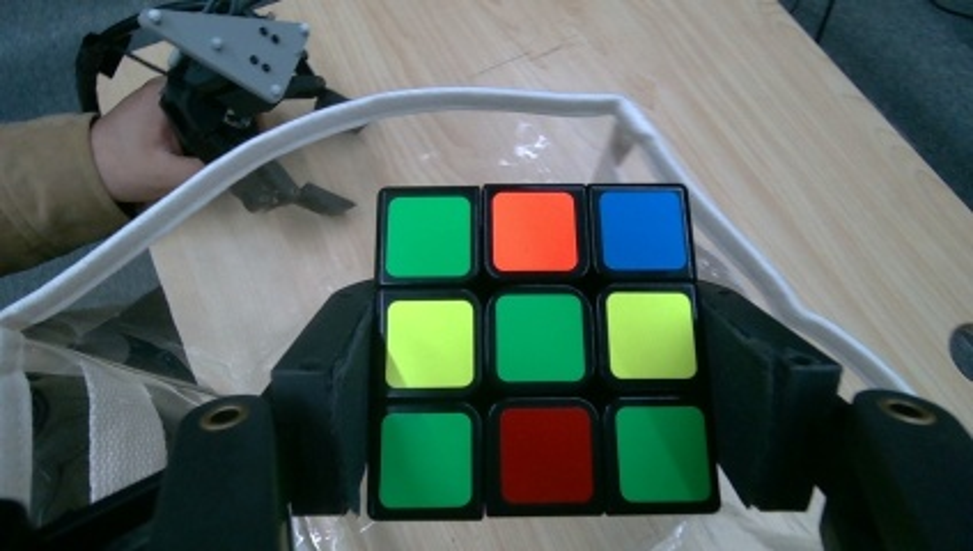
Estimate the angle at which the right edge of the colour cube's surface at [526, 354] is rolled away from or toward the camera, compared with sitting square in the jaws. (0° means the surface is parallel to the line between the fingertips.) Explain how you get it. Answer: Normal (right, down, forward): [-0.01, -0.28, -0.96]
Line between the fingertips: [1.00, 0.01, 0.01]
Result: Toward the camera by 1°
